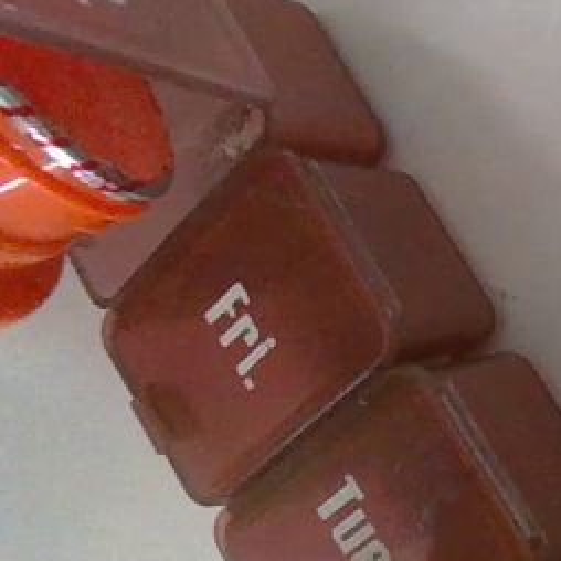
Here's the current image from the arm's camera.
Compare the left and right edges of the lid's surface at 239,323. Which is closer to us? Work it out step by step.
Normal (right, down, forward): [-0.69, 0.04, -0.73]
Result: The right edge.
